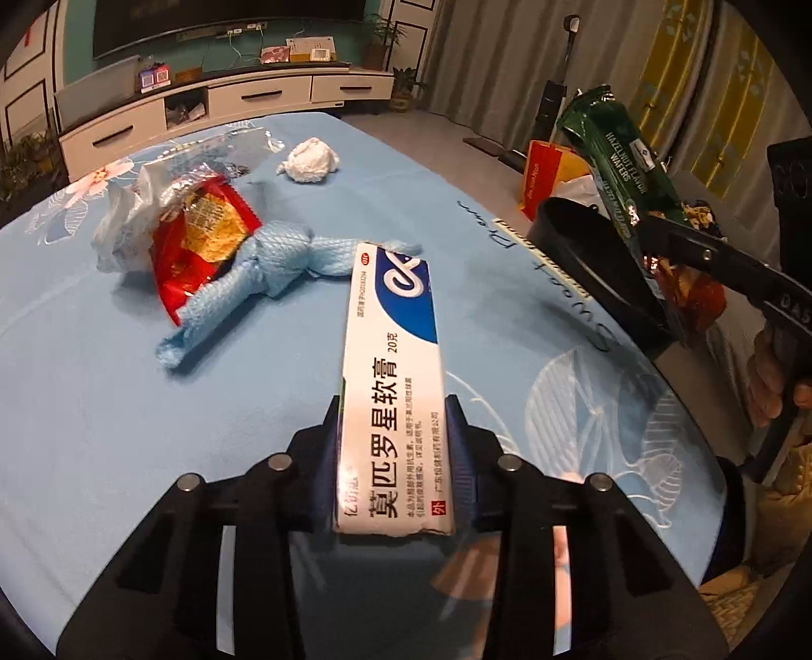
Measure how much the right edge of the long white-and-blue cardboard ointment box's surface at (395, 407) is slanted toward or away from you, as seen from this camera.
16 deg away
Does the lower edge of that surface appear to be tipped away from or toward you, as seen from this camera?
toward
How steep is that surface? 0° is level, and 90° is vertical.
4 deg
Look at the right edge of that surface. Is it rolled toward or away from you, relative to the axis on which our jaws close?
away
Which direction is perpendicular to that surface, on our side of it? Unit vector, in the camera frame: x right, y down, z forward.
(0.28, -0.58, -0.77)
